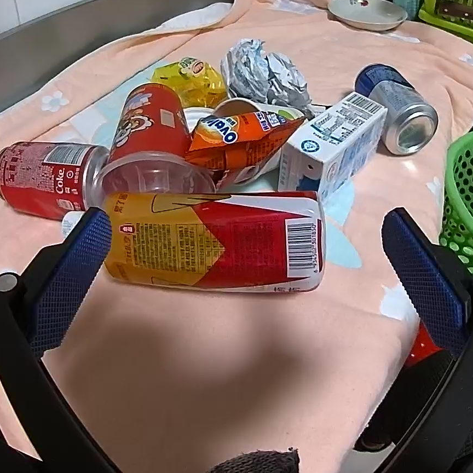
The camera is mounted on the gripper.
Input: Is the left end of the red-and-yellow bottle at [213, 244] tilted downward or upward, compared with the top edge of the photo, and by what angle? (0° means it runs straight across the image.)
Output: Up by 2 degrees.
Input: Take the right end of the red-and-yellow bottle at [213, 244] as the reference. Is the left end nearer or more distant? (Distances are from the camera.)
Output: More distant.
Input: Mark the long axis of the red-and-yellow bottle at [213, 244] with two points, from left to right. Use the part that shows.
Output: [102, 235] and [324, 244]
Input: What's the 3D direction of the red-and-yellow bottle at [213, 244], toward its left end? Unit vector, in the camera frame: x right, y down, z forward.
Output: (-0.99, -0.01, 0.10)
